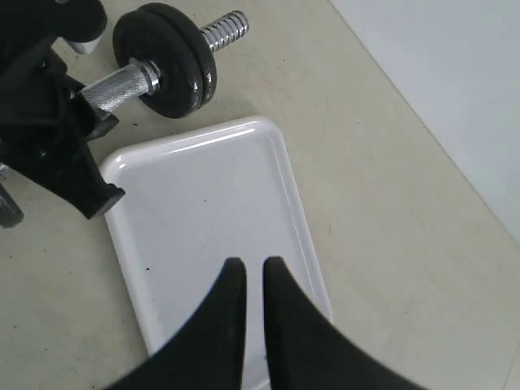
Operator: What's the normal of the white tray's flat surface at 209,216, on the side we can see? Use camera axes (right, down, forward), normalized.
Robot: x=0.50, y=-0.05, z=-0.87
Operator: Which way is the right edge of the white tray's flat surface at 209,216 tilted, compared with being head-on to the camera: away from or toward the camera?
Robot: away
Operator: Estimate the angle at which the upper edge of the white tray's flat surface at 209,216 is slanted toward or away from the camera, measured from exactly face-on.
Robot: 0 degrees
